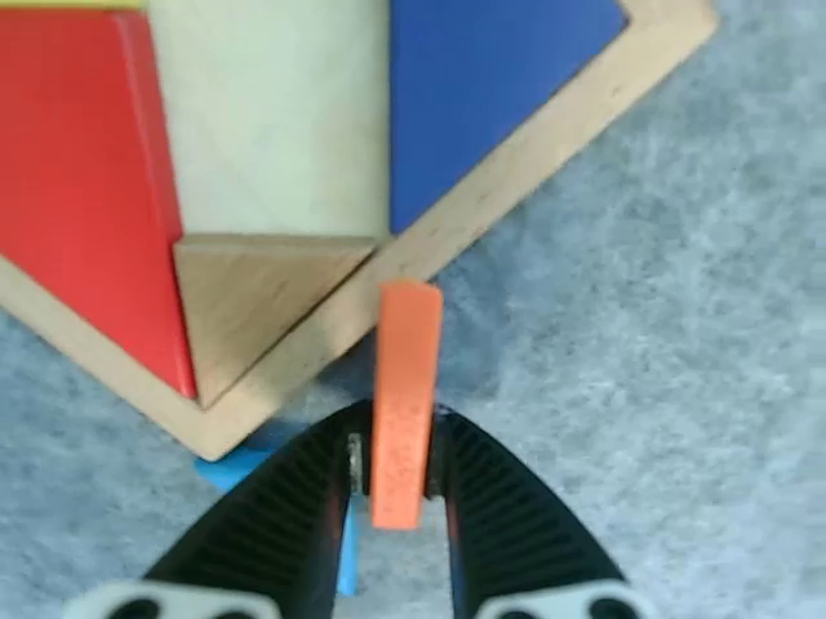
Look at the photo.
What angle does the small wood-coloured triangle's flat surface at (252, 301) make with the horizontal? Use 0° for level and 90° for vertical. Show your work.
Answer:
Normal (right, down, forward): (-0.03, 0.41, -0.91)
Up: (-0.05, 0.41, -0.91)
Result: 1°
